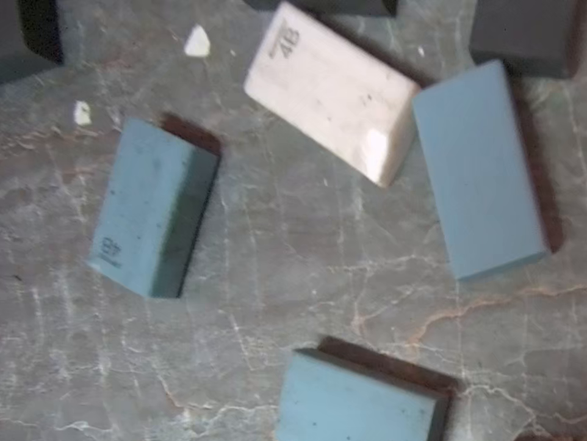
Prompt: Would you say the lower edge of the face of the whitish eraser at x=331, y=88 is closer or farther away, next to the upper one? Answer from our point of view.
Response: closer

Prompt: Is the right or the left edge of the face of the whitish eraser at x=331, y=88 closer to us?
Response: right

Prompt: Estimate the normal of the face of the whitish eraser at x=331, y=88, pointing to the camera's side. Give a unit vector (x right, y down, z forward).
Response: x=-0.64, y=-0.18, z=-0.74

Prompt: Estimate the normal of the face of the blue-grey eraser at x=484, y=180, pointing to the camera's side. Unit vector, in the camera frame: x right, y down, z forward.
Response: x=-0.65, y=-0.19, z=-0.73

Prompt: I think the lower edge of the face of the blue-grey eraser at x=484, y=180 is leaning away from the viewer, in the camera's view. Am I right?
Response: no

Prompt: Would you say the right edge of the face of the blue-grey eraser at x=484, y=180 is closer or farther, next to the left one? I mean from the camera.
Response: closer

